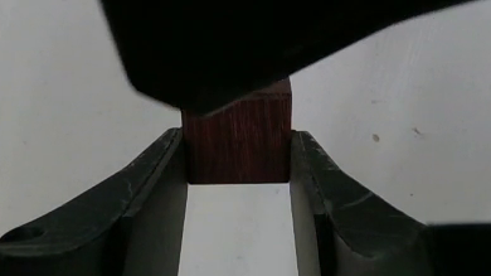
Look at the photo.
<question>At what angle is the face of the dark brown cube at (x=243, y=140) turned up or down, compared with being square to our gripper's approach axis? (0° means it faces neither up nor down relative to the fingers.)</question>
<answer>29° up.</answer>
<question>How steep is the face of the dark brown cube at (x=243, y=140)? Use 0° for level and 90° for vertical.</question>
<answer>22°.</answer>
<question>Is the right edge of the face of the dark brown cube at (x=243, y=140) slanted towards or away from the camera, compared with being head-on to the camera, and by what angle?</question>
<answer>0°.</answer>
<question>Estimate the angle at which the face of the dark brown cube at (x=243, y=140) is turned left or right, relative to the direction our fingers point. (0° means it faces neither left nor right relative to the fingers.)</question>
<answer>2° right.</answer>
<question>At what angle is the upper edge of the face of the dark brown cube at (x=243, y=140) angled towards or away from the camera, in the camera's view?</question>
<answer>28° towards the camera.</answer>
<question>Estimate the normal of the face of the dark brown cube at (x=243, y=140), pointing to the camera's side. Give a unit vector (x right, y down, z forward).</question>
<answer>[0.00, 0.46, -0.89]</answer>
